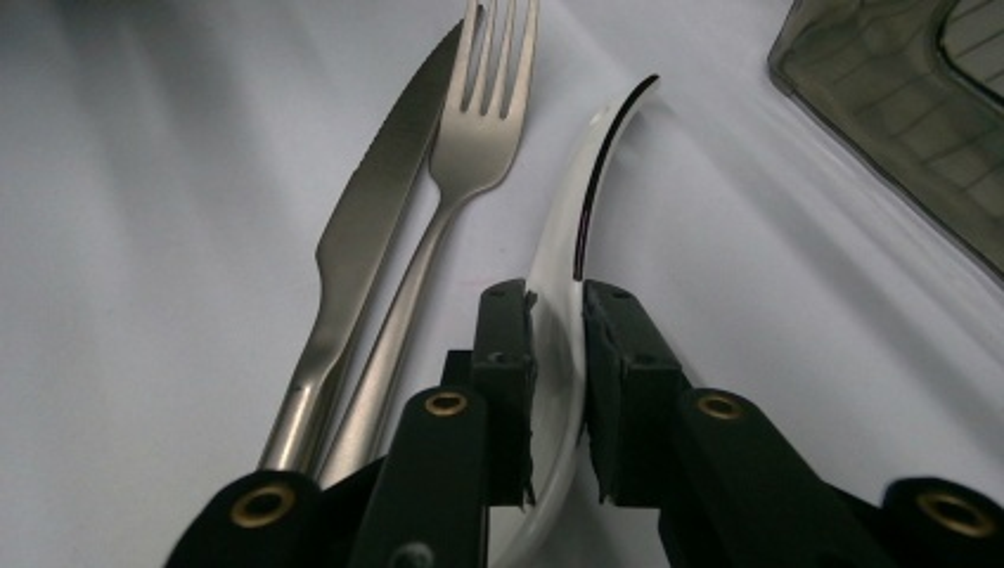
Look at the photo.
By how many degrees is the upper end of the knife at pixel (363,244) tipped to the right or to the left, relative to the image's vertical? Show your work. Ends: upper (448,19); lower (278,473)
Result: 21 degrees to the right
